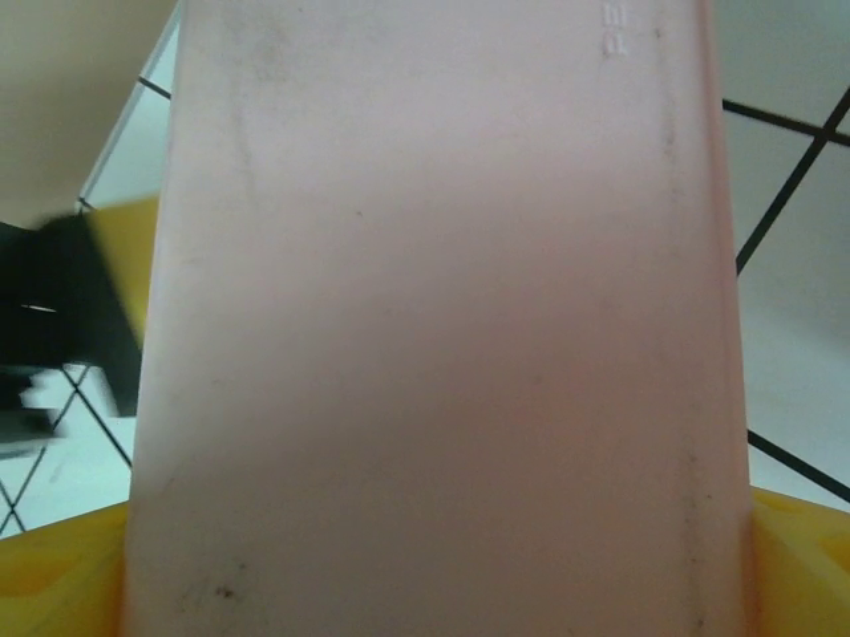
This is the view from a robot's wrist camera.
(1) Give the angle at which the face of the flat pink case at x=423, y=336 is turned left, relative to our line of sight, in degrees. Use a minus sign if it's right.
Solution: 3
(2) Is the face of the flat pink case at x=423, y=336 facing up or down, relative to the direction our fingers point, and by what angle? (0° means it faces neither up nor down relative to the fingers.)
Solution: Up by 34°
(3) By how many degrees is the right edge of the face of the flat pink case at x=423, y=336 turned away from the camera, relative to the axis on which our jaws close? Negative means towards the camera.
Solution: -2
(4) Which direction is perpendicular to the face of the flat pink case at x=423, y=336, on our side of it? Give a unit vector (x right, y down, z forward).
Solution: [-0.05, -0.14, -0.99]
